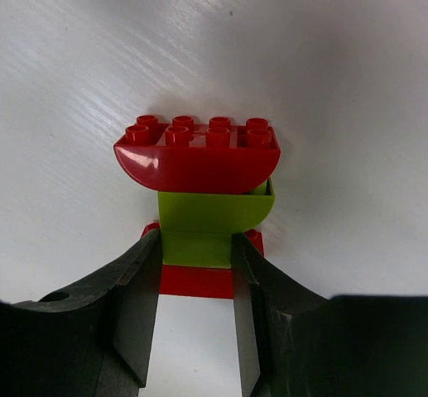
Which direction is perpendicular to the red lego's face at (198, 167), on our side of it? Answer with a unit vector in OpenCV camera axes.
x=-0.02, y=0.50, z=-0.87
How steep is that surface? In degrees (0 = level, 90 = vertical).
3 degrees
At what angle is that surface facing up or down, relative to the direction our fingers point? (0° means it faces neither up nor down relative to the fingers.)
20 degrees up
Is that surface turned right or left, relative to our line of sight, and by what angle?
4 degrees left
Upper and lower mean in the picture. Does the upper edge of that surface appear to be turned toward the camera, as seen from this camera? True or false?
true
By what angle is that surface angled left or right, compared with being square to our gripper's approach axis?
1 degree left
